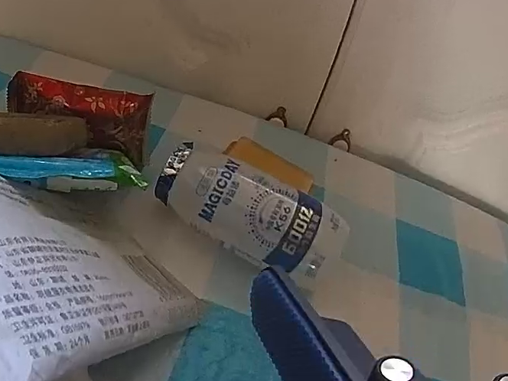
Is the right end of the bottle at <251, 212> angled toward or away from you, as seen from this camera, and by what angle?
Toward me by 5°
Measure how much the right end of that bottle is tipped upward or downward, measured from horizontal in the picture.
Downward by 28°
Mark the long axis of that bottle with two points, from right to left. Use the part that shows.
<337, 258> and <164, 166>
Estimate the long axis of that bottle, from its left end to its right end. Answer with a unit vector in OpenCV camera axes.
x=0.89, y=0.45, z=-0.10
